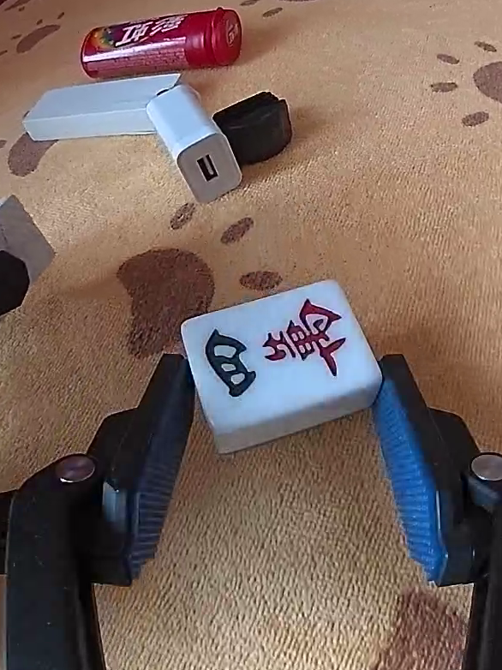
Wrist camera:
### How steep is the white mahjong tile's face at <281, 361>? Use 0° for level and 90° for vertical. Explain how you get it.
Normal (right, down, forward): x=-0.06, y=-0.46, z=-0.89
Up: x=-0.23, y=-0.49, z=-0.84
Result: 10°

